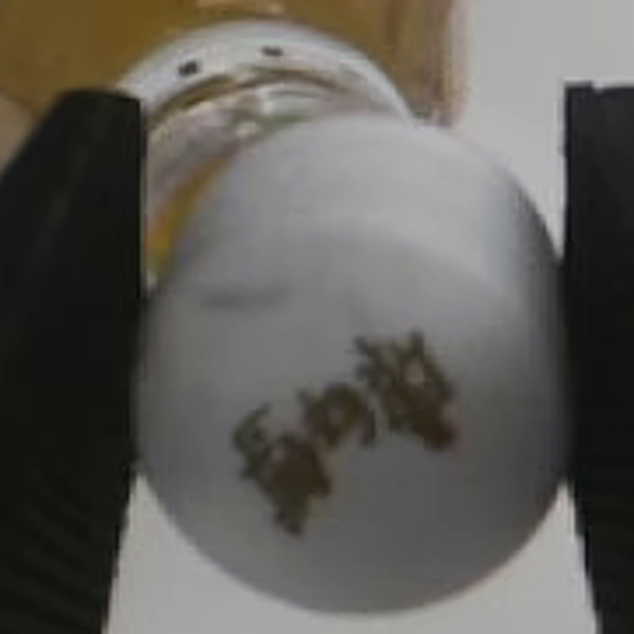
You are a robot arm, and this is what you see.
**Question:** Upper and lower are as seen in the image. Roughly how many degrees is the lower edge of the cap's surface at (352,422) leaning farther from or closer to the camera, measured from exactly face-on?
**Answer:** 25° farther

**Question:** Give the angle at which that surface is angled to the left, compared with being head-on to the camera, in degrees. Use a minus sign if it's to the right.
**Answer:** 5

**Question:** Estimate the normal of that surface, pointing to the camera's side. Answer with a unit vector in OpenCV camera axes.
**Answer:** x=-0.10, y=0.36, z=-0.93

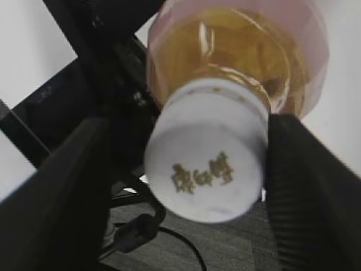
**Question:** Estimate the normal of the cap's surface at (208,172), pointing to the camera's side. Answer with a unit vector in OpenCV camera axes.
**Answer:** x=-0.27, y=0.33, z=-0.91

